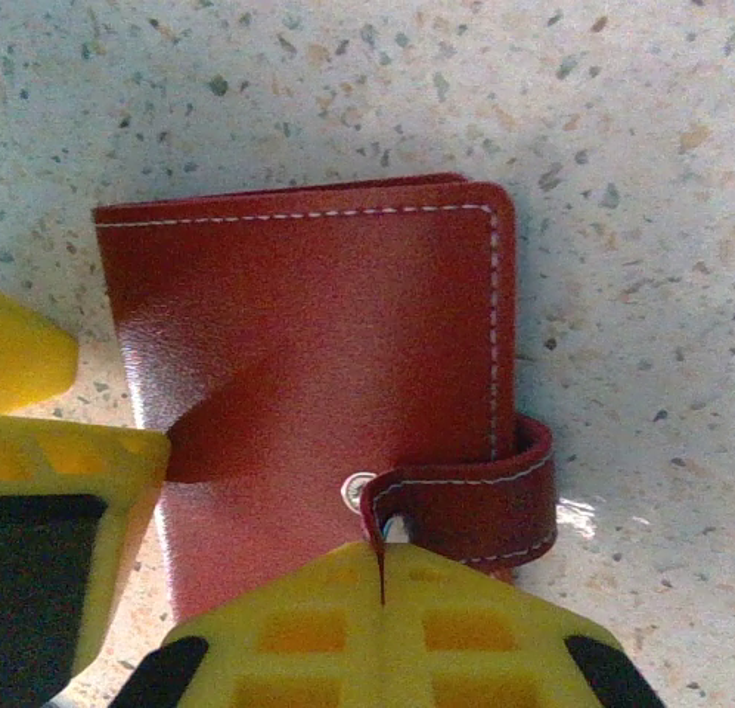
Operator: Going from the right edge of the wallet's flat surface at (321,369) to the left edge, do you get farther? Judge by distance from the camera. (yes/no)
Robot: Yes.
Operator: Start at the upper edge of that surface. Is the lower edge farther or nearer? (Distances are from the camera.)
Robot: Farther.
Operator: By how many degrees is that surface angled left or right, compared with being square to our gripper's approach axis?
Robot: 15° left.
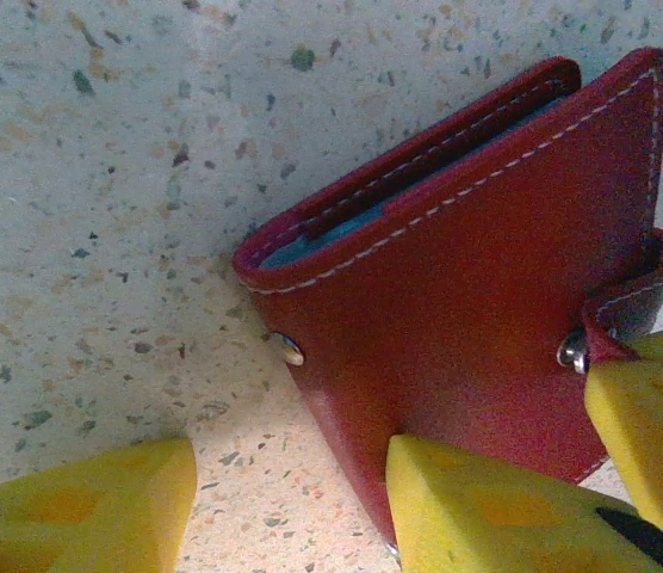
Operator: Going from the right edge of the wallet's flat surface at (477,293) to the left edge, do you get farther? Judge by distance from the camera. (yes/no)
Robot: No.
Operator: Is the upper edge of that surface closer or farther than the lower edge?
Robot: Closer.
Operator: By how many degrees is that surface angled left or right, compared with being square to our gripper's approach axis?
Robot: 22° right.
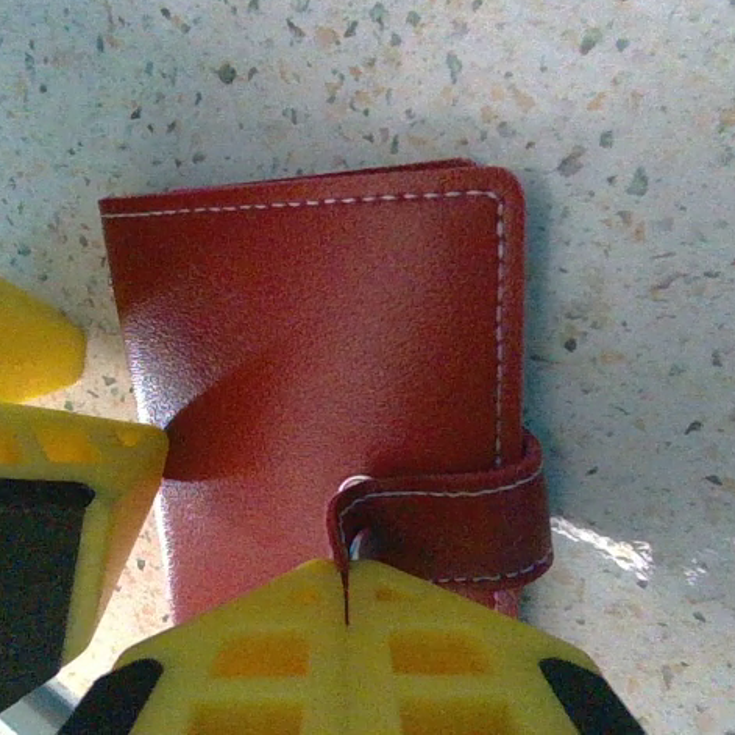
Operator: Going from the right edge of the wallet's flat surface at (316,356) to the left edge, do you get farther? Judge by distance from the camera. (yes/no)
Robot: Yes.
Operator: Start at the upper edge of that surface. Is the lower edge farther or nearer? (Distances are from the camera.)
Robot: Farther.
